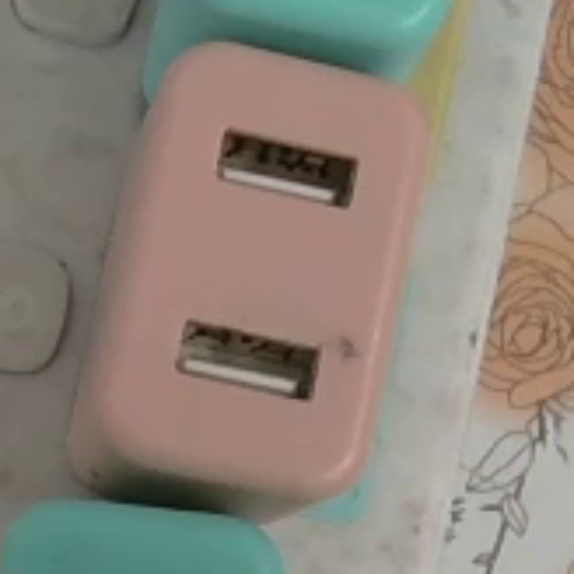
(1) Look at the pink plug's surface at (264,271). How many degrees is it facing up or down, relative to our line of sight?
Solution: 14 degrees up
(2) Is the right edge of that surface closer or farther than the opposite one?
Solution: farther
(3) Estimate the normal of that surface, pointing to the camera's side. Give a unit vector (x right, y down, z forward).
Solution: (0.17, -0.22, -0.96)
